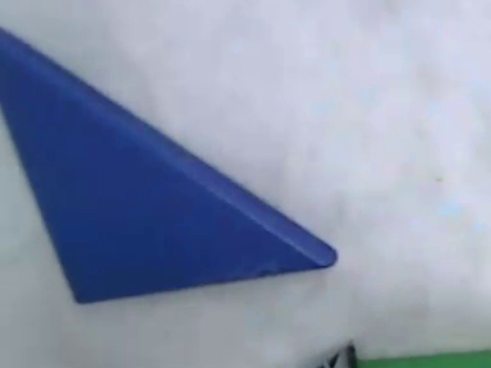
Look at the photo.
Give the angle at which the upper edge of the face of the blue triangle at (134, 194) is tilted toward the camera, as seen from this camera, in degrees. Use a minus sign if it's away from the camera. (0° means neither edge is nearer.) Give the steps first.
Normal (right, down, forward): [-0.24, 0.23, -0.94]
Result: 16

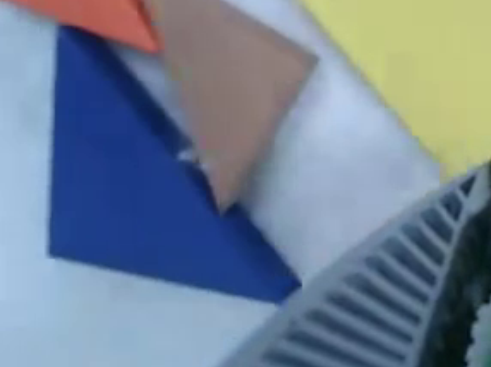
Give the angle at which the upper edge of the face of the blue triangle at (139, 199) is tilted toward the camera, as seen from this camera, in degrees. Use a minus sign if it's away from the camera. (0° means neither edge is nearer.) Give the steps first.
Normal (right, down, forward): [-0.36, 0.41, -0.84]
Result: 28

